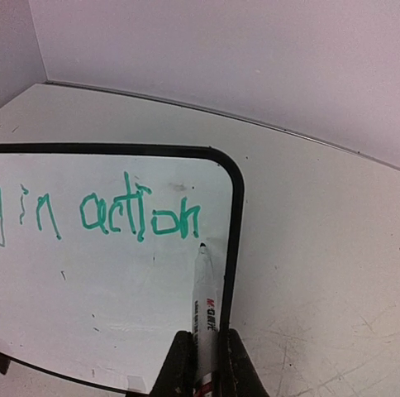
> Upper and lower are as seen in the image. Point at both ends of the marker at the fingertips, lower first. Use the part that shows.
(x=207, y=396) and (x=203, y=243)
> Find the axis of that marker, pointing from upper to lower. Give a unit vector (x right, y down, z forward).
(0.00, 0.36, -0.93)
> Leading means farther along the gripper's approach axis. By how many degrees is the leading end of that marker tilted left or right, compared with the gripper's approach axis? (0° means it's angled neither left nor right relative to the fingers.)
left by 1°
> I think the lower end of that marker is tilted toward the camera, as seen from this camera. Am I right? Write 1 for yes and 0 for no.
1
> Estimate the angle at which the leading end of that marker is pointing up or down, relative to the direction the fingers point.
down by 5°
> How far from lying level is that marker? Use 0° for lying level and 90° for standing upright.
27°
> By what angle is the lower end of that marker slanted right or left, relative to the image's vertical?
right by 2°
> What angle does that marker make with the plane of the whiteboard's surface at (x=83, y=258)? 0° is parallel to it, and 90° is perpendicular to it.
83°
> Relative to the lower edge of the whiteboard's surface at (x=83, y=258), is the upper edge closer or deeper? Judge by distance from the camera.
closer
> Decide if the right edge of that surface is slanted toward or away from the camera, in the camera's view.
toward
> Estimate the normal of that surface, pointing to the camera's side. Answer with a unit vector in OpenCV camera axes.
(-0.10, 0.30, -0.95)
